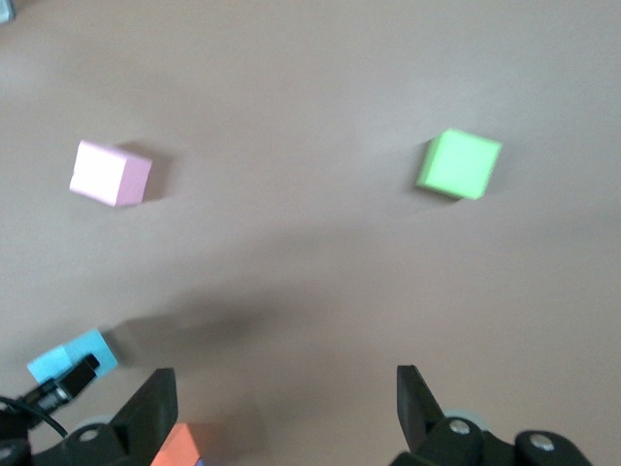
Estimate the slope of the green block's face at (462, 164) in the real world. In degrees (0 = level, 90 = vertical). 1 deg
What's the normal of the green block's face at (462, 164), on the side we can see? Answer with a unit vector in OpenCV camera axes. (-0.10, 0.12, -0.99)
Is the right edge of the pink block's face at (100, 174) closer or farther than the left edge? closer
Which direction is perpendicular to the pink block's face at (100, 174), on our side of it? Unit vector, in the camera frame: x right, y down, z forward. (-0.08, 0.13, -0.99)
